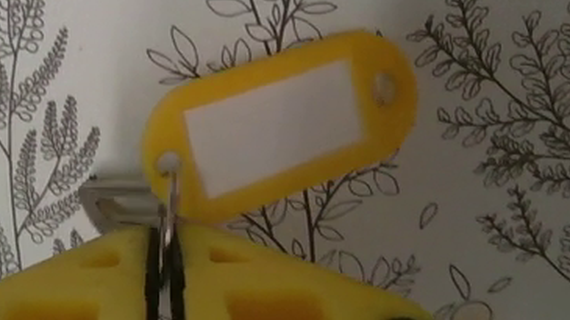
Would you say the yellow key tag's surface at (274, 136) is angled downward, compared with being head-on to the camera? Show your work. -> Normal (right, down, forward): x=0.25, y=0.35, z=-0.90
Result: Yes
